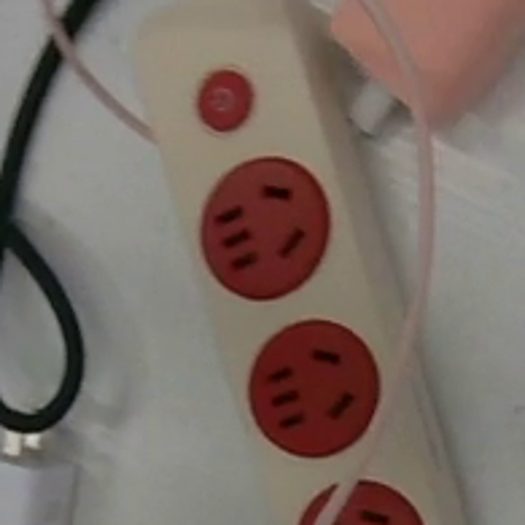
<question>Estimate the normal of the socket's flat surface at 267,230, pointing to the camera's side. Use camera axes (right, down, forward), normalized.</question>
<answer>[-0.37, -0.08, -0.93]</answer>
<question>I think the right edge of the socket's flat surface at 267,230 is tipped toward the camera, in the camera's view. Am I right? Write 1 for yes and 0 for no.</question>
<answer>1</answer>
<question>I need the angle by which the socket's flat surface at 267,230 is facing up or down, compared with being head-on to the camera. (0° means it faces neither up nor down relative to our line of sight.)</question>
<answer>up by 7 degrees</answer>
